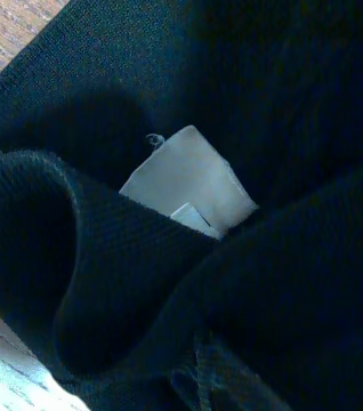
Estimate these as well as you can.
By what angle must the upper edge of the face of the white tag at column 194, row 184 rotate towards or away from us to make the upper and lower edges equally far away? Turn it away from us by 7 degrees.
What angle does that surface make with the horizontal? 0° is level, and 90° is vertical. 2 degrees.
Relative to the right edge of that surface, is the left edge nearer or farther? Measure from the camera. Nearer.
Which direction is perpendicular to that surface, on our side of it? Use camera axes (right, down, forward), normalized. x=0.14, y=0.18, z=-0.97
